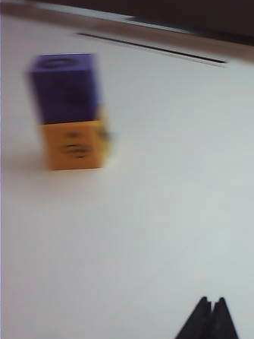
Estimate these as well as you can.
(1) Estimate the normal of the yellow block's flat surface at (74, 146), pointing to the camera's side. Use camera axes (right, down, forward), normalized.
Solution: [-0.08, 0.52, -0.85]
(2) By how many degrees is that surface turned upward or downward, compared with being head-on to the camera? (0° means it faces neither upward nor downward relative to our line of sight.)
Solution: Down by 29°.
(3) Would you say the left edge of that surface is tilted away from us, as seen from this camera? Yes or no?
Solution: Yes.
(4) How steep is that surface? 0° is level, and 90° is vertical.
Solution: 87°.
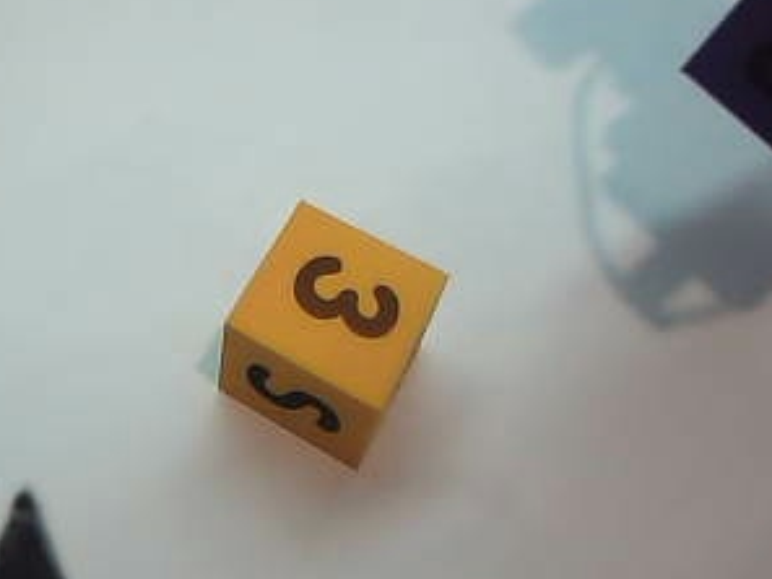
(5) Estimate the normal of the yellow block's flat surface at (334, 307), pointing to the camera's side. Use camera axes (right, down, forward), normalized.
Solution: [0.17, -0.44, -0.88]
